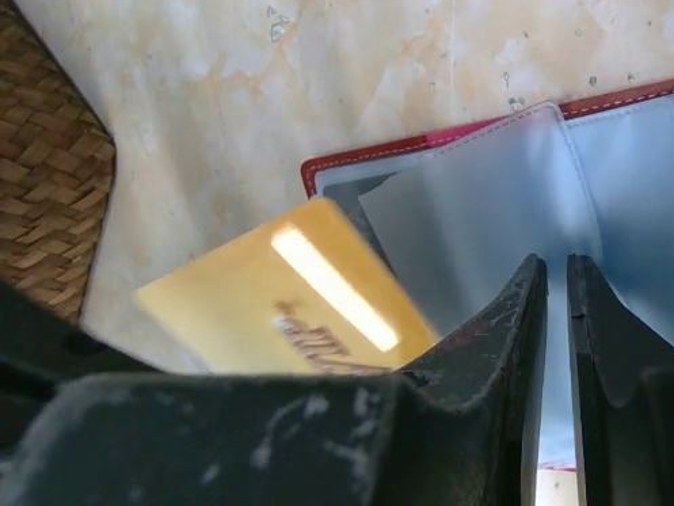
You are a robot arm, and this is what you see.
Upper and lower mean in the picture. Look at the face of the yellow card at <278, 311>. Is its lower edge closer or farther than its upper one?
Farther
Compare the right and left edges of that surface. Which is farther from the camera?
The left edge
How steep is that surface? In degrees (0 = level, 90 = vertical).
29°
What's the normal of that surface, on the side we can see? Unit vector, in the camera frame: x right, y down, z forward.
[-0.37, 0.40, -0.83]
